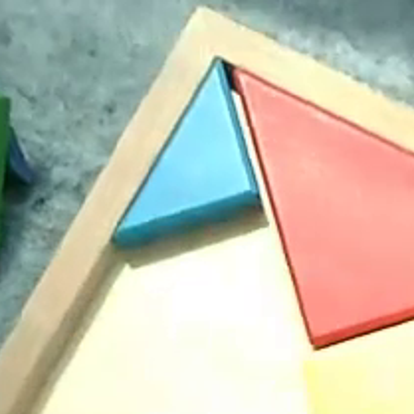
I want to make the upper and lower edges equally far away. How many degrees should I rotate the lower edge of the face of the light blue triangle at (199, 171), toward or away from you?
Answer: turn it 25 degrees away from me
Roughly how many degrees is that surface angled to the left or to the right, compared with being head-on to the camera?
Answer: 15 degrees left
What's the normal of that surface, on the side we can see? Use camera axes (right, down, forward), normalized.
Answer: x=-0.24, y=-0.37, z=-0.90
